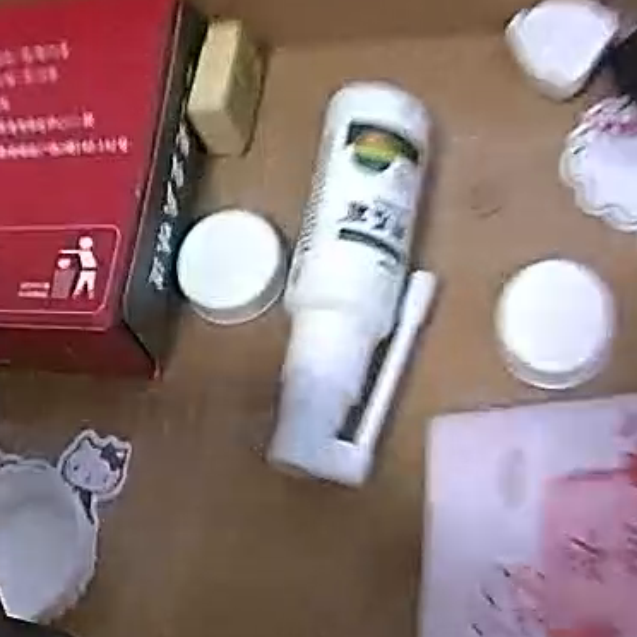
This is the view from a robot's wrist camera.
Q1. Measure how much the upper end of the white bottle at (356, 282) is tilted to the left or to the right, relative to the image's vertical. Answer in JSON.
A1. {"direction": "right", "degrees": 8}

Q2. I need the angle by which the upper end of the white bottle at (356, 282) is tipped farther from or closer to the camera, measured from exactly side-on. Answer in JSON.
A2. {"direction": "farther", "degrees": 15}

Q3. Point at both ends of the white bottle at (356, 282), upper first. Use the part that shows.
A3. (378, 81) and (321, 480)

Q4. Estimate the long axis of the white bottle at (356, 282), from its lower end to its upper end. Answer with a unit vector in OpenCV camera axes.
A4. x=0.16, y=-0.96, z=0.21

